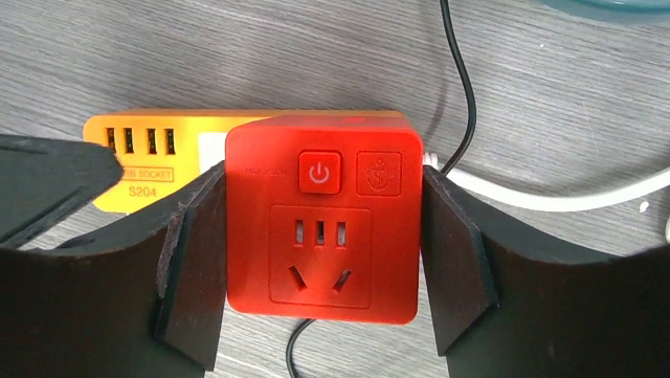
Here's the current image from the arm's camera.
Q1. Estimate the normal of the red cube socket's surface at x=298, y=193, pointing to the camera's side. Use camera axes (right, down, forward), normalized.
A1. (-0.10, 0.15, -0.98)

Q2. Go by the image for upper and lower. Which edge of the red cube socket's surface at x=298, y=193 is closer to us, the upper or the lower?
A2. The upper edge.

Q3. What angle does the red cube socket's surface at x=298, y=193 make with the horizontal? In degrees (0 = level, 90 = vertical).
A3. 7 degrees.

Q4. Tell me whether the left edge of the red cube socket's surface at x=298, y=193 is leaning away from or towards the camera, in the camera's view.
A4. Away from the camera.

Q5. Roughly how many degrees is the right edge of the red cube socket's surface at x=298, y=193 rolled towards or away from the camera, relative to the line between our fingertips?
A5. Towards the camera by 5 degrees.

